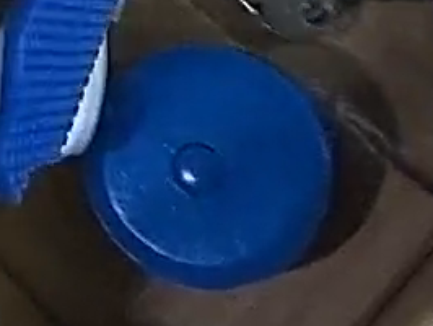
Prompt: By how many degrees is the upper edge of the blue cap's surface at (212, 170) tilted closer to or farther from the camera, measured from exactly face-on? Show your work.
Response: Normal (right, down, forward): [-0.30, 0.02, -0.95]
Result: closer by 2°

